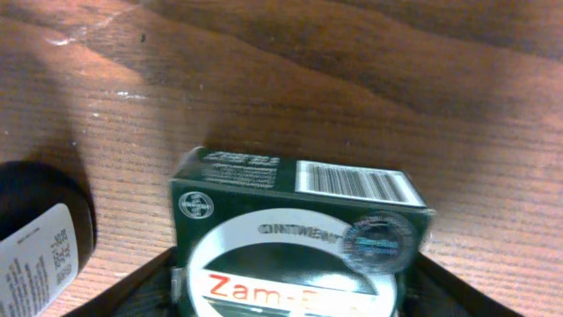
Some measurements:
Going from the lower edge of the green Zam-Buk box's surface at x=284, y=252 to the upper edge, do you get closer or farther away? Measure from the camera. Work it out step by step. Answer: Normal (right, down, forward): [-0.06, 0.30, -0.95]
Result: closer
